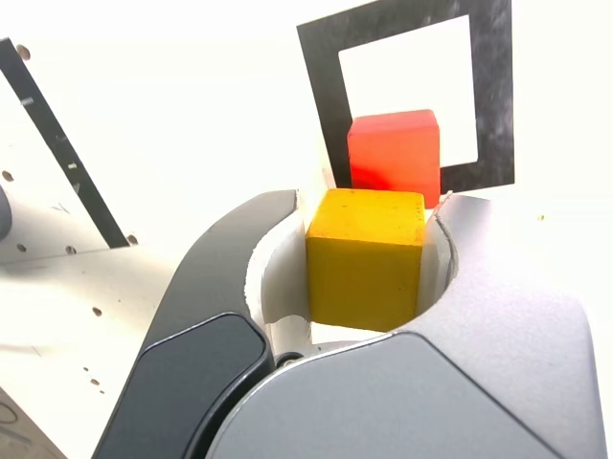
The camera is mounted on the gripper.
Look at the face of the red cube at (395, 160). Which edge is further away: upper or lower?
The lower edge

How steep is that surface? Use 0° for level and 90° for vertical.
3 degrees

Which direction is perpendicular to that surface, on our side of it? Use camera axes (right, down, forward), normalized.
(-0.23, 0.47, -0.85)

